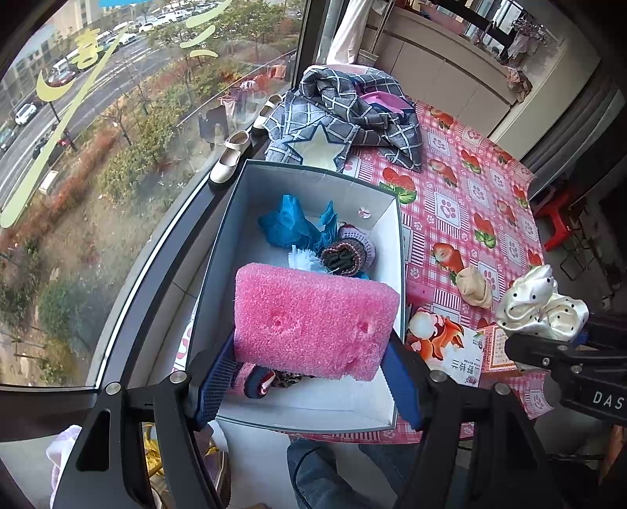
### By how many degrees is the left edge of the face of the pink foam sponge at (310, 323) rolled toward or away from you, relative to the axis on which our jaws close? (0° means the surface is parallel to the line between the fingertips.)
away by 3°

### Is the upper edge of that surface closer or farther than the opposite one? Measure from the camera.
closer

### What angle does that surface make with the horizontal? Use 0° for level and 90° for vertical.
32°

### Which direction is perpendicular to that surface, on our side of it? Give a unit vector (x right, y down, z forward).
(-0.02, 0.11, -0.99)

